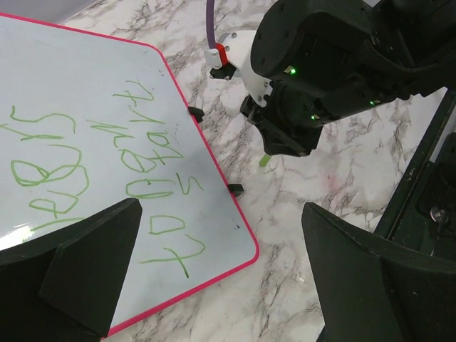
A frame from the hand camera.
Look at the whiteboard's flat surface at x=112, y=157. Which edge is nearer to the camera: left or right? The left edge.
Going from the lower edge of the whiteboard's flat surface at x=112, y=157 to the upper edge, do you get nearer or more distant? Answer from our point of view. More distant.
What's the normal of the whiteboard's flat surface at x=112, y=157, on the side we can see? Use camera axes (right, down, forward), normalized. [0.54, -0.53, -0.66]
